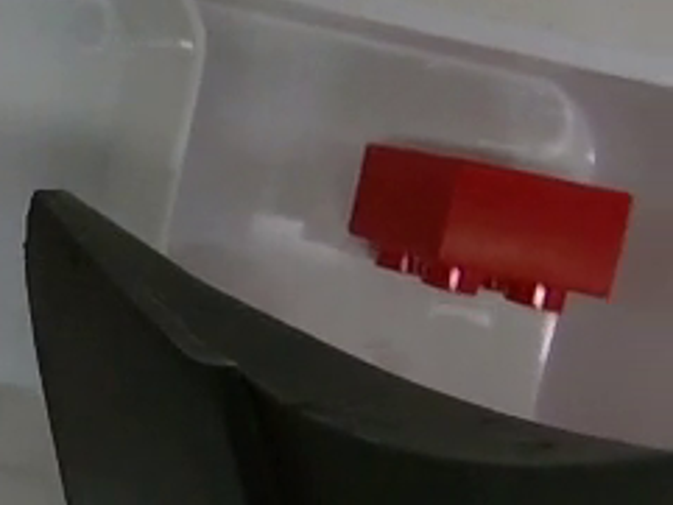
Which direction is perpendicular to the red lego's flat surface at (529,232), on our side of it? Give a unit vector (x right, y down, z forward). x=0.40, y=0.20, z=-0.89
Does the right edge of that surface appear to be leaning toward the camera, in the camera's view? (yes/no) No.
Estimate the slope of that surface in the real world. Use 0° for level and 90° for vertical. 4°.
